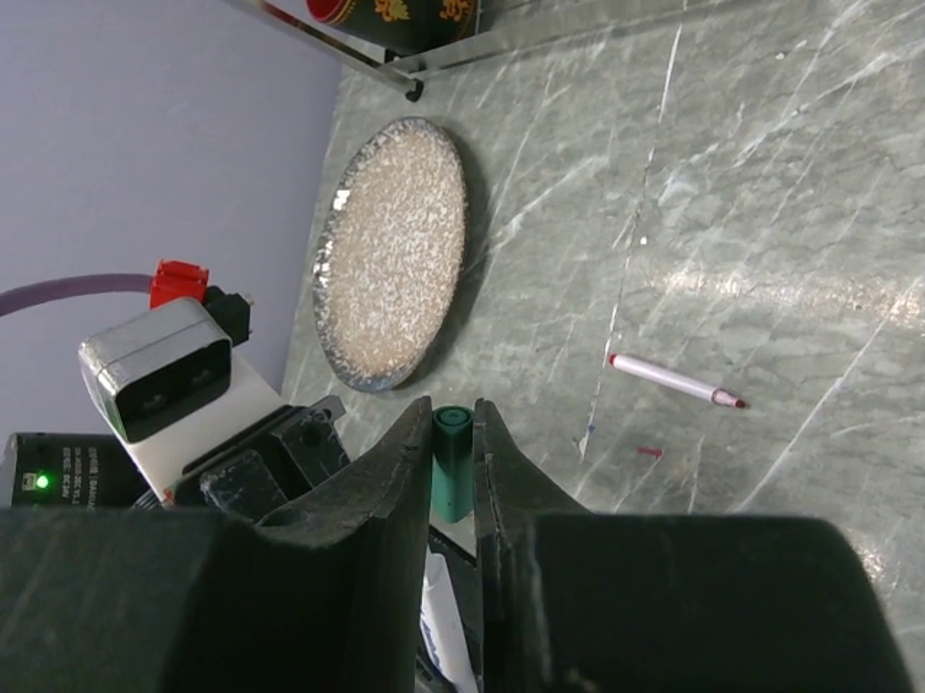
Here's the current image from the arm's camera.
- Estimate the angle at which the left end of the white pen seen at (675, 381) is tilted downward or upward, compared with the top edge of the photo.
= Up by 20°.
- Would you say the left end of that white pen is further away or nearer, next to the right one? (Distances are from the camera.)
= Further away.
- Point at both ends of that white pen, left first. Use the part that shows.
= (609, 357) and (746, 406)
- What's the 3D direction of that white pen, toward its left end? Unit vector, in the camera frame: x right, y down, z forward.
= x=-0.60, y=-0.27, z=0.76
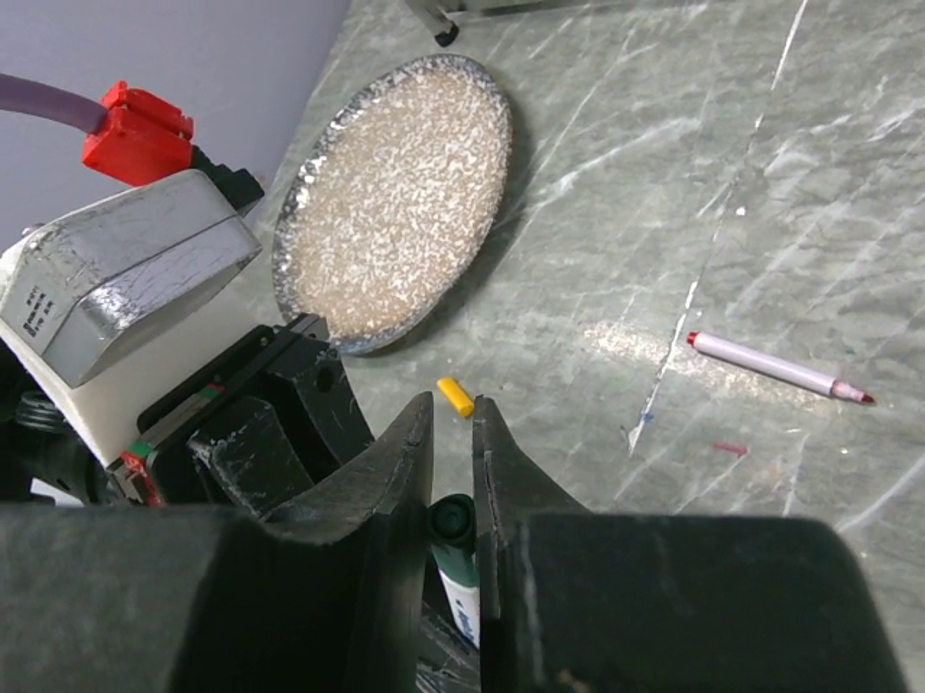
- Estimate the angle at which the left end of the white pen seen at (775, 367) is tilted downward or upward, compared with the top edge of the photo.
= Up by 19°.
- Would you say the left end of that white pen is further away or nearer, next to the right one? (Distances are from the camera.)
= Further away.
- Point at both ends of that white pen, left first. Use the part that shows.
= (688, 337) and (874, 401)
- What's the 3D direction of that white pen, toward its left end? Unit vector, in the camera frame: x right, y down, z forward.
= x=-0.68, y=-0.33, z=0.65
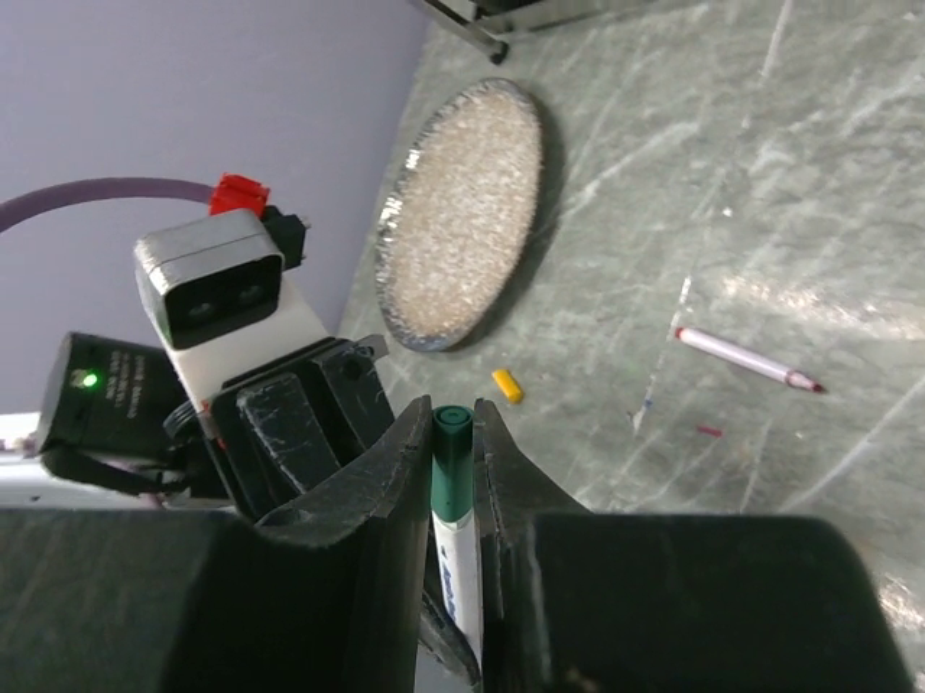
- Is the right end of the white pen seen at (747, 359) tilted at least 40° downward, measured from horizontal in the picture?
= No.
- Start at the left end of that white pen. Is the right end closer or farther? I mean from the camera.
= Closer.
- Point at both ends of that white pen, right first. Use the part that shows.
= (825, 390) and (676, 331)
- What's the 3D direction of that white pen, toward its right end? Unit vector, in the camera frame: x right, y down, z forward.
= x=0.50, y=0.33, z=-0.80
